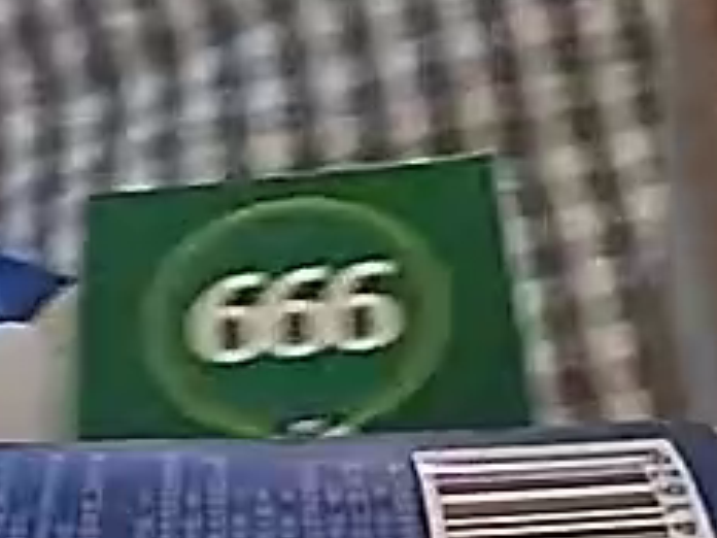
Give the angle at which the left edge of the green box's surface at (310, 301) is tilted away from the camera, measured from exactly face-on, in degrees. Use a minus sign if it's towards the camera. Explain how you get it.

Normal (right, down, forward): (-0.06, -0.61, -0.79)
Result: 6

